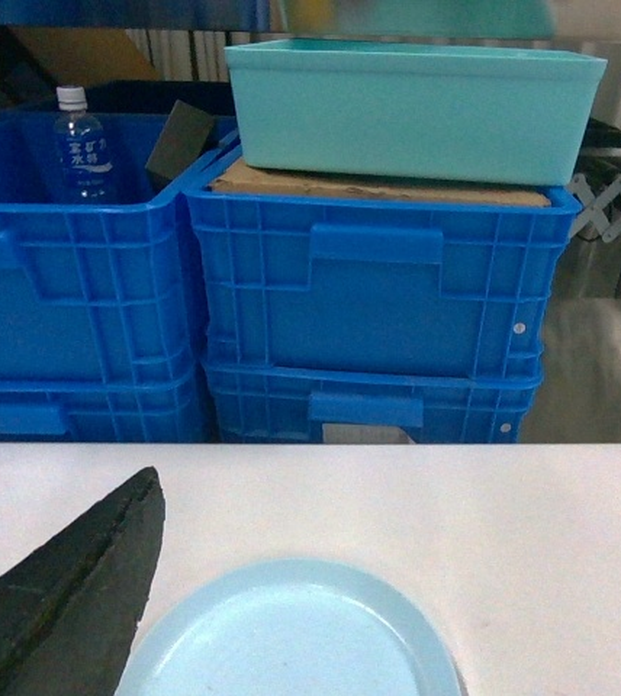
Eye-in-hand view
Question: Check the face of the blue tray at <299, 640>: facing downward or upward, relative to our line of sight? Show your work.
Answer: Normal (right, down, forward): (0.00, -0.89, -0.46)
Result: up

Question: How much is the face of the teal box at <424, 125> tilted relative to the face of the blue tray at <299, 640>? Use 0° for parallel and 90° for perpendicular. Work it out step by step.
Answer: Normal (right, down, forward): (-0.19, 0.53, -0.83)
Other normal: (0.00, -0.89, -0.46)
Result: 85°

